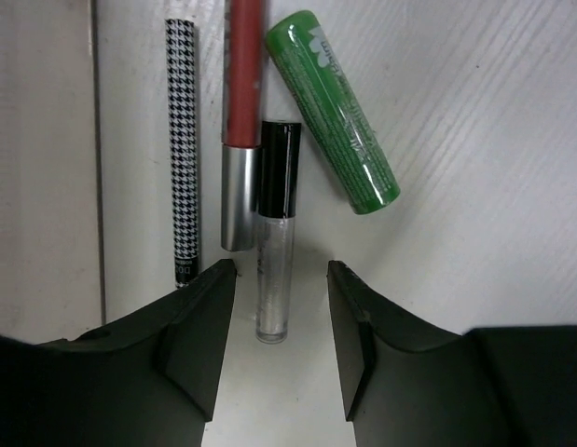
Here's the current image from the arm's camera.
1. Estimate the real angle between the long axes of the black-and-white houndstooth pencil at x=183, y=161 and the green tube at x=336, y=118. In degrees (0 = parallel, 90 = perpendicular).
34°.
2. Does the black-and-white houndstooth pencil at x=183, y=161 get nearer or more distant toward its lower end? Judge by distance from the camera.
More distant.
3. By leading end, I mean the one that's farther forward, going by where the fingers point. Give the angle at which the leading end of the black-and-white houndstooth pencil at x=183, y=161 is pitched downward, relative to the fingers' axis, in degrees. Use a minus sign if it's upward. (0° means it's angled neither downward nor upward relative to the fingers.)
-57
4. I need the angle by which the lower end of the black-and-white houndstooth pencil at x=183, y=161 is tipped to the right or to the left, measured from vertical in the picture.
Right by 2°.
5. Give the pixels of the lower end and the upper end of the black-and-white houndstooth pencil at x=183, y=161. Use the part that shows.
x=188, y=286 and x=179, y=19
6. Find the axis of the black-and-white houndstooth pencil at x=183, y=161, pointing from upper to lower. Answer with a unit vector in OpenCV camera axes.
x=-0.05, y=0.95, z=0.30
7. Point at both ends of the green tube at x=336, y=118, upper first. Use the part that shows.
x=284, y=19 and x=382, y=207
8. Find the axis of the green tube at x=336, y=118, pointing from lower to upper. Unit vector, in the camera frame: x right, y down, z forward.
x=-0.51, y=-0.81, z=-0.31
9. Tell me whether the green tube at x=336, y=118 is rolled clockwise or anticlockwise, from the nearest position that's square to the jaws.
Anticlockwise.
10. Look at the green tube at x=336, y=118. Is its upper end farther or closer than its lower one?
Closer.
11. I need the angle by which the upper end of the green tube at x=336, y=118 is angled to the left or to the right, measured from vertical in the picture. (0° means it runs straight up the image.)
Left by 28°.
